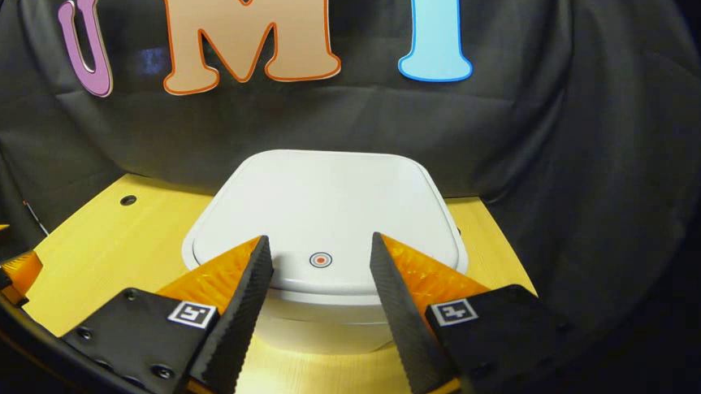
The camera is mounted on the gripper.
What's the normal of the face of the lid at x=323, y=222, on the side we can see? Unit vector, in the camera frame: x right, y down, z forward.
(0.07, -0.75, -0.66)
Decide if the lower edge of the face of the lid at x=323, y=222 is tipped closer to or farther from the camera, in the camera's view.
closer
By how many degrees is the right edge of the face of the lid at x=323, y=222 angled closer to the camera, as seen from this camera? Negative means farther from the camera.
-1
